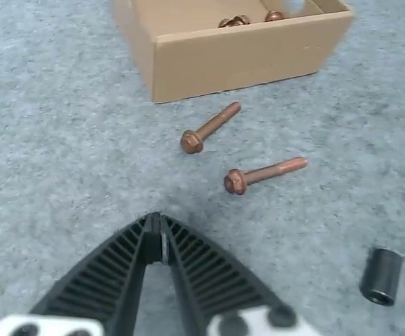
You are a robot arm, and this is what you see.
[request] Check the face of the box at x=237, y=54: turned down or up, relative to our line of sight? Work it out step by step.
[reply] Normal (right, down, forward): x=0.36, y=0.81, z=-0.47
Result: down
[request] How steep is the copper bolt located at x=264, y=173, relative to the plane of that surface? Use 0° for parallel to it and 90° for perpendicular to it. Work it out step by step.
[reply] Ends: right x=307, y=161; left x=224, y=185
Axis, left to right (right, down, forward): x=0.86, y=-0.22, z=0.46
Other normal: x=0.36, y=0.81, z=-0.47
Result: 4 degrees
